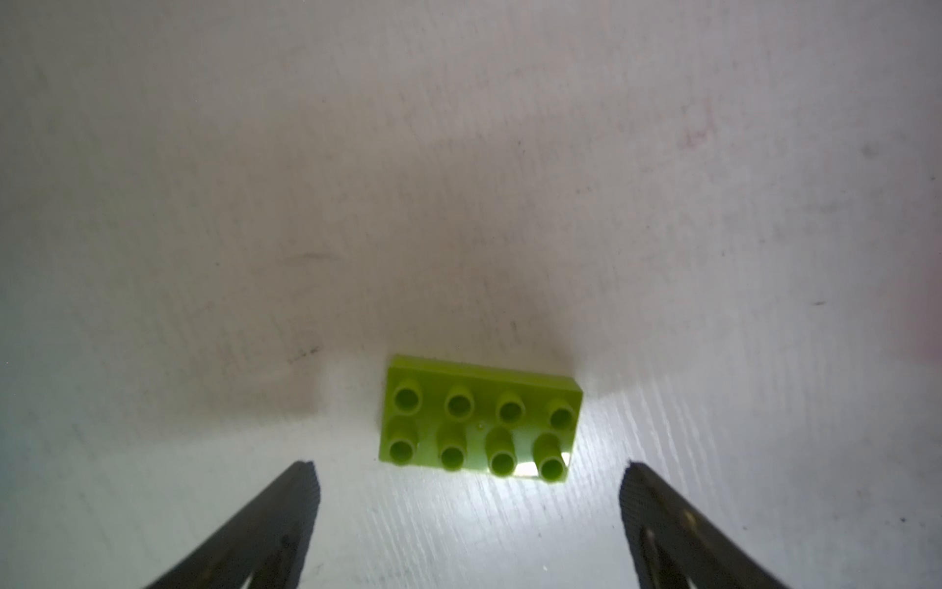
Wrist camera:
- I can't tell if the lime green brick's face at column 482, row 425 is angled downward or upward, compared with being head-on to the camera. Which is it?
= downward
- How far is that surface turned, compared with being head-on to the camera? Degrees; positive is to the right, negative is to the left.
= 4
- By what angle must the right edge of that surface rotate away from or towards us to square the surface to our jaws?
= turn it 1° towards us
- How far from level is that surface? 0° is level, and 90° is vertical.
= 3°
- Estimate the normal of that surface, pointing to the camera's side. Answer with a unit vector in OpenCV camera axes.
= (0.03, 0.13, -0.99)
